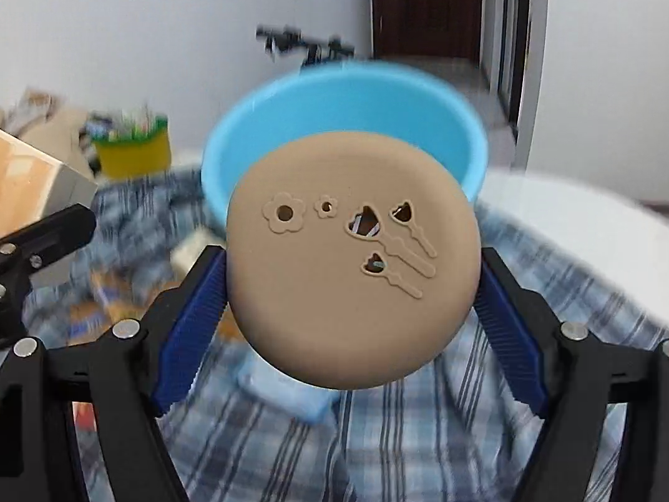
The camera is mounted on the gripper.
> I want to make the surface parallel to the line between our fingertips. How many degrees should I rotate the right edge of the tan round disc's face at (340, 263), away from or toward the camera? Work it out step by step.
Normal (right, down, forward): x=-0.13, y=-0.24, z=-0.96
Line between the fingertips: x=1.00, y=0.01, z=-0.03
Result: Turn it 6 degrees away from the camera.
